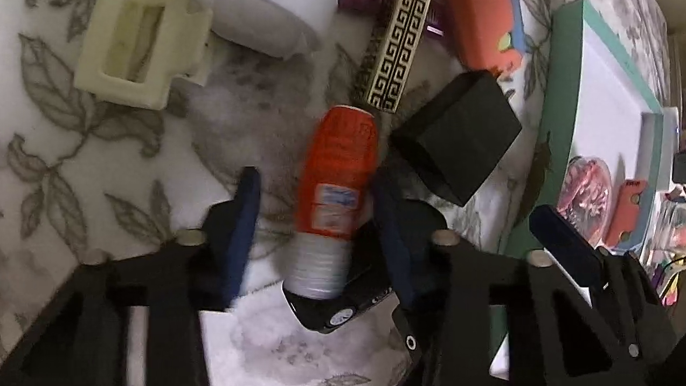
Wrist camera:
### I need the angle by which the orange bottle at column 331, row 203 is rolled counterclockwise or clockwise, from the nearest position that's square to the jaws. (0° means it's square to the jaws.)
14° CW.

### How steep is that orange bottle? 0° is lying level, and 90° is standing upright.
5°.

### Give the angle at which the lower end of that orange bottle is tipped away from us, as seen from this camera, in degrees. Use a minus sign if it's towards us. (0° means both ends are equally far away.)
4

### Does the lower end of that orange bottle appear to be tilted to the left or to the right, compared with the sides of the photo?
Left.

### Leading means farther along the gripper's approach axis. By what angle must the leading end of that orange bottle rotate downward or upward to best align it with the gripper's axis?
Turn it 60° down.

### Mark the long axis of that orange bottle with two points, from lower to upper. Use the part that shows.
column 308, row 297 and column 352, row 106

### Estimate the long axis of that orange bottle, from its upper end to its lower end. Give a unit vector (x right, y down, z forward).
[-0.21, 0.98, 0.02]

